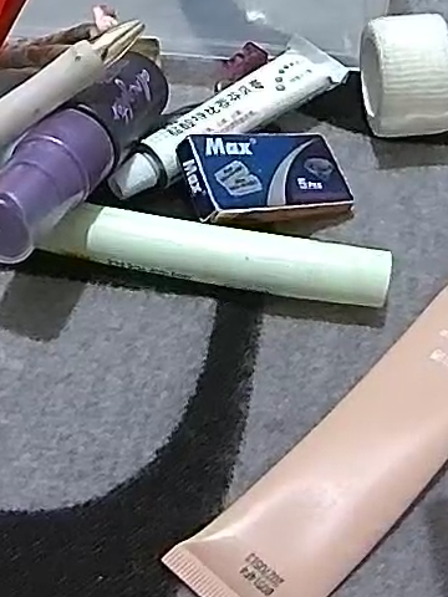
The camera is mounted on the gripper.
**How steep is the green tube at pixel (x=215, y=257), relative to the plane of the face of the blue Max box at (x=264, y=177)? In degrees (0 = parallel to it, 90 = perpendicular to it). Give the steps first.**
Ends: right (x=390, y=284); left (x=41, y=220)
Axis, left to right (right, down, forward): (0.98, 0.19, -0.05)
Other normal: (0.39, -0.48, -0.79)
Result: 19°

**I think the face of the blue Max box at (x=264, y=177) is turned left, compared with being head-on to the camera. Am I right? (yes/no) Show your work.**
Normal (right, down, forward): (0.39, -0.48, -0.79)
Result: no

